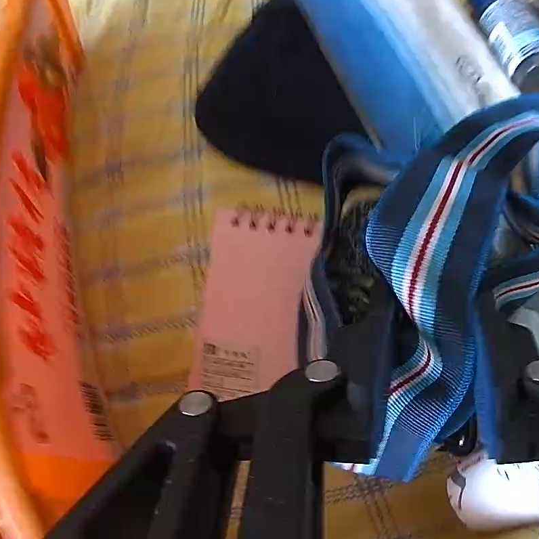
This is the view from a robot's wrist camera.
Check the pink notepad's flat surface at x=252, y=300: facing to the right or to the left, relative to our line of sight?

left

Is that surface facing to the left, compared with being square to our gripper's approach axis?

no

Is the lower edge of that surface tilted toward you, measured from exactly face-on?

yes

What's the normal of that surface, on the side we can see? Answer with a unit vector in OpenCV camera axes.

x=-0.17, y=-0.26, z=-0.95

